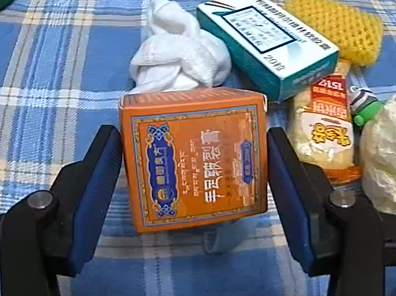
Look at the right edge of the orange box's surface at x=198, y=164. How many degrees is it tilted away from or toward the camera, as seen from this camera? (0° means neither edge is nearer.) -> away by 11 degrees
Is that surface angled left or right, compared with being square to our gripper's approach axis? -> right
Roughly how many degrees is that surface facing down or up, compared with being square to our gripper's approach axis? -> up by 21 degrees
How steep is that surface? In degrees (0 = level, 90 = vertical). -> 36 degrees
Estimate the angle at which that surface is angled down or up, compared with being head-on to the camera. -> down by 14 degrees
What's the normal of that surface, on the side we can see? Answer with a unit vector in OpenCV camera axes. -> x=0.18, y=0.19, z=-0.96
